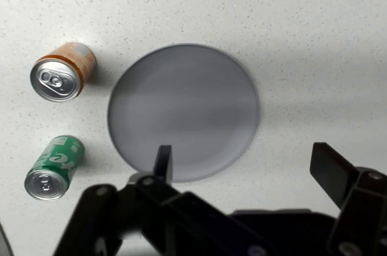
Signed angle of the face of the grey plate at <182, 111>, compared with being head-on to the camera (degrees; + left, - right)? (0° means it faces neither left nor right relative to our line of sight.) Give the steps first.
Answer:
Normal (right, down, forward): [0.17, 0.45, -0.88]
Result: -8
